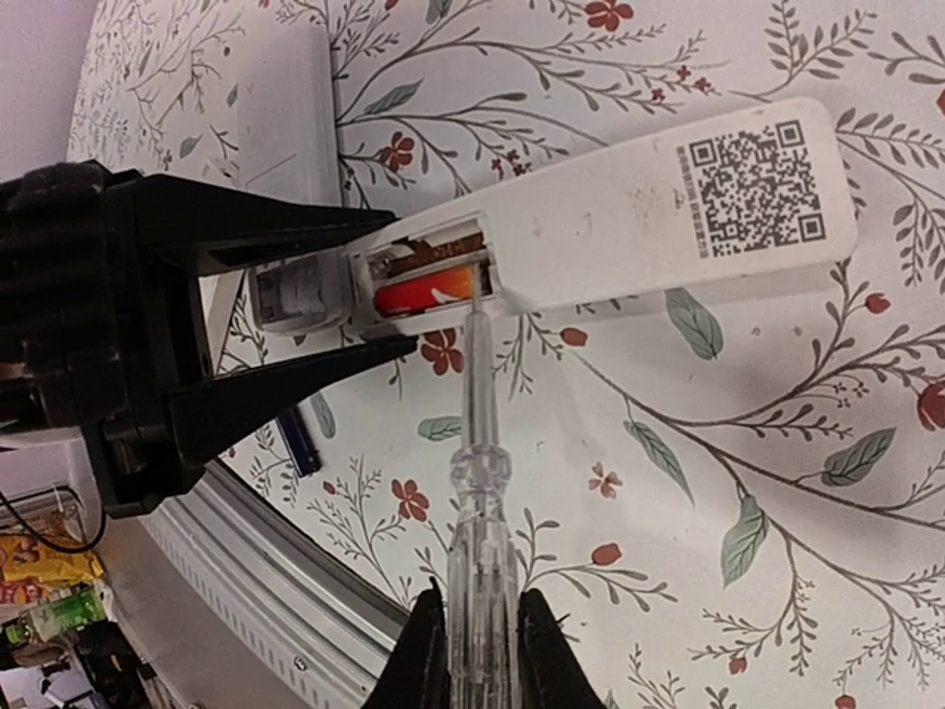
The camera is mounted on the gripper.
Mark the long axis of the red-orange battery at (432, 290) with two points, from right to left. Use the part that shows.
(488, 275) and (375, 307)
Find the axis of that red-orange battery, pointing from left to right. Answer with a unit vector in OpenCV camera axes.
(0.76, -0.12, -0.64)
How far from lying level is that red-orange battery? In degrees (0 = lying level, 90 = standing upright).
7°
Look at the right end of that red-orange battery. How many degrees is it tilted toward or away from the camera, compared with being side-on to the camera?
toward the camera by 44°
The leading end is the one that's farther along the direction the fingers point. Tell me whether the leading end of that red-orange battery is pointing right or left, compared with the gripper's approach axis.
left
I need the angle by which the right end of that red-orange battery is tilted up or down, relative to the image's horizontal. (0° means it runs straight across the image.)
up by 16°
